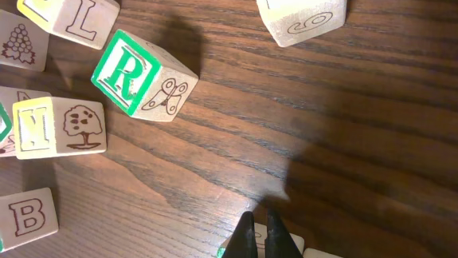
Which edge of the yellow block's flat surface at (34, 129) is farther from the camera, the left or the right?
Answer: left
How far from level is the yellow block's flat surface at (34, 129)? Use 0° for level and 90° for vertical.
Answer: 1°
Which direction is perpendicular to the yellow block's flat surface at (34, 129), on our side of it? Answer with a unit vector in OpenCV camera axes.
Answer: [-0.40, 0.01, -0.92]
